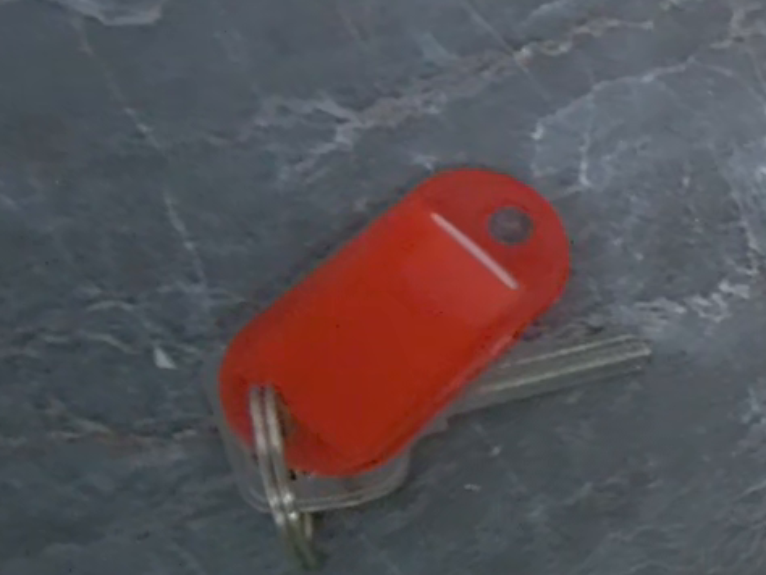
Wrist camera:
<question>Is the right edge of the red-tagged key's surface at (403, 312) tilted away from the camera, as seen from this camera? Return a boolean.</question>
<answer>false</answer>
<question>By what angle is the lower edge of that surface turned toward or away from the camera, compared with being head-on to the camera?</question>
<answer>toward the camera by 16 degrees</answer>
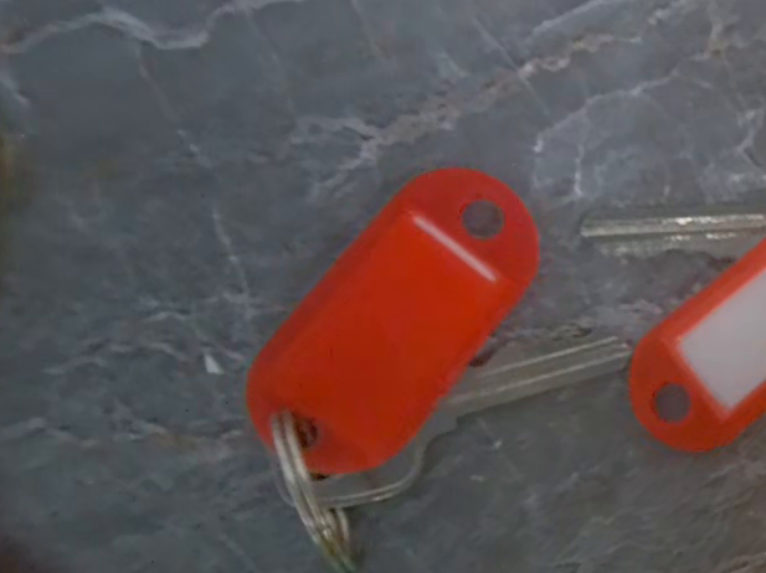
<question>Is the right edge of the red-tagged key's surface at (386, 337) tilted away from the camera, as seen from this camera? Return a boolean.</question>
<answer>false</answer>
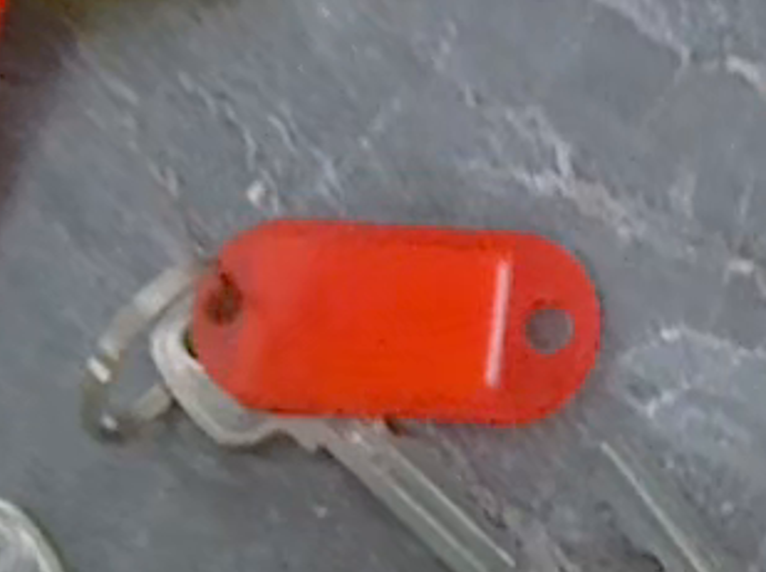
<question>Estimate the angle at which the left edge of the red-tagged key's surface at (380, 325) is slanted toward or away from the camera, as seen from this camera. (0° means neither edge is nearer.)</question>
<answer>away from the camera by 14 degrees</answer>
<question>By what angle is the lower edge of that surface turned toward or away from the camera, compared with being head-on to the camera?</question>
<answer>toward the camera by 18 degrees</answer>
